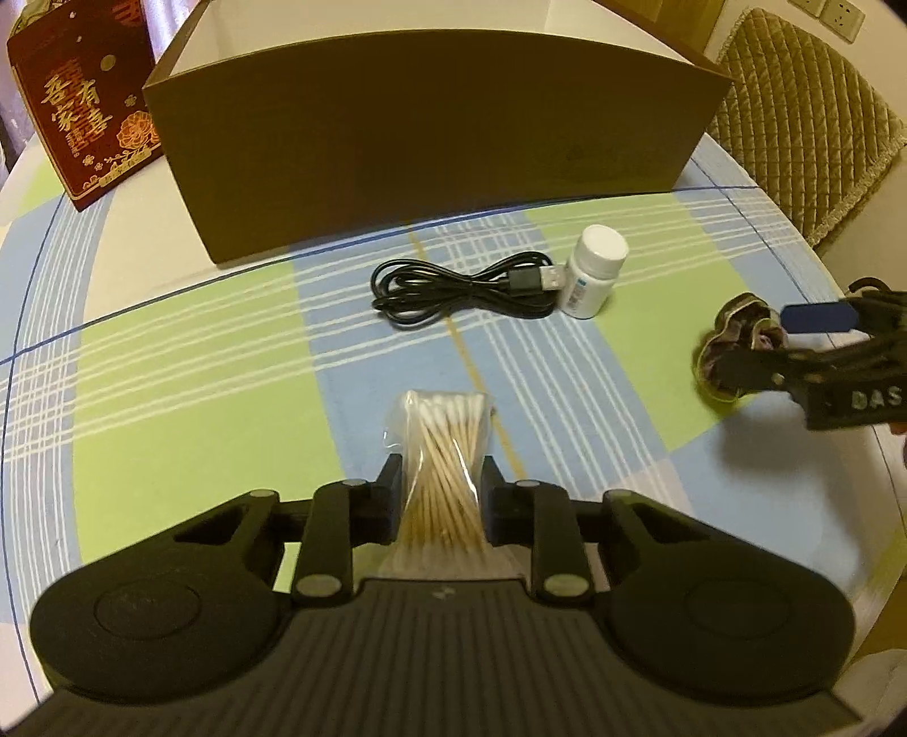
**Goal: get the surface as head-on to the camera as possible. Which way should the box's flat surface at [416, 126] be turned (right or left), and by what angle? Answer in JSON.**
{"turn": "left", "degrees": 19}

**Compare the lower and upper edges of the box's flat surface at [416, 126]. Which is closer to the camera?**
upper

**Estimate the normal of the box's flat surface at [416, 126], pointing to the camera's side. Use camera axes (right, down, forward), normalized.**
(0.33, 0.86, -0.39)

